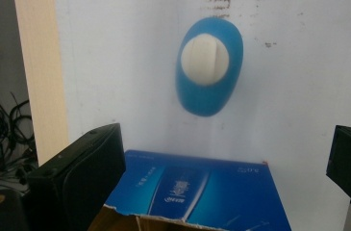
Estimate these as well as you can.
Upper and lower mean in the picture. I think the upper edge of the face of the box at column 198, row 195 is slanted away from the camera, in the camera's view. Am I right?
Yes.
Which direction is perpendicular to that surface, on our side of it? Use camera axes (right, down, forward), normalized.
[0.05, -0.98, -0.22]
